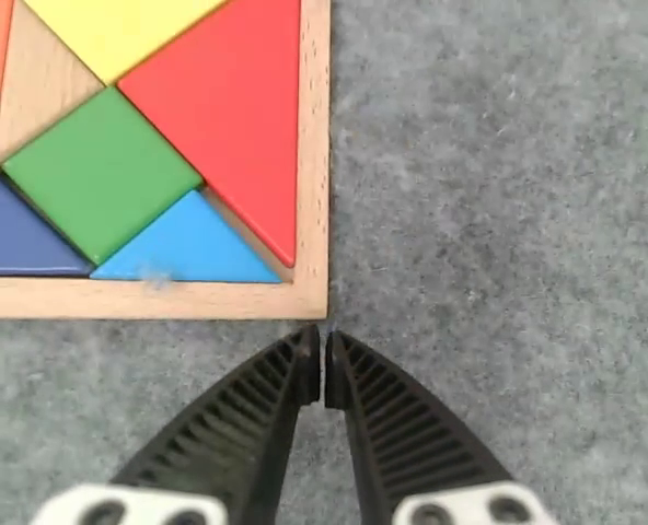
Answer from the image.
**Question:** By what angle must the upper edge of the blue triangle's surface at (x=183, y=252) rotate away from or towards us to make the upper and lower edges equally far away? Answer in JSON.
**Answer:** {"turn": "towards", "degrees": 9}

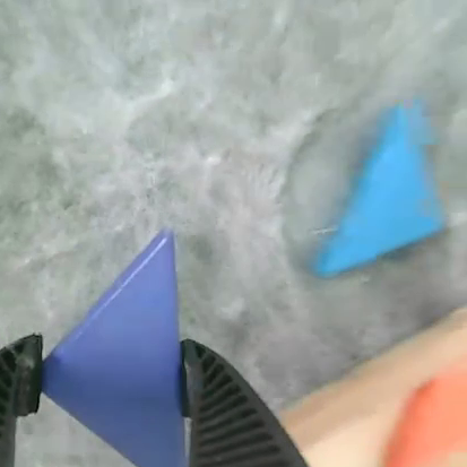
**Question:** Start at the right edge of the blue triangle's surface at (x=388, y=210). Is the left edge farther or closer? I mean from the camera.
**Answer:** Closer

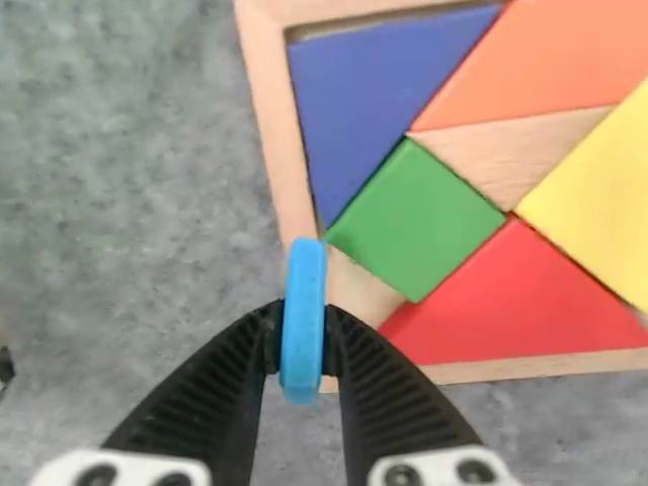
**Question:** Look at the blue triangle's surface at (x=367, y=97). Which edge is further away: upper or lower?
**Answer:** The lower edge

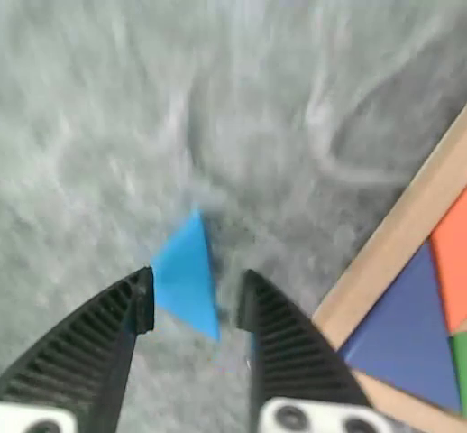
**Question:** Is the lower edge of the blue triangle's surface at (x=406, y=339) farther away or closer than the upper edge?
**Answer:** Farther away

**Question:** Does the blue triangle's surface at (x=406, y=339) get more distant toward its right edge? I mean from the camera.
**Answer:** Yes

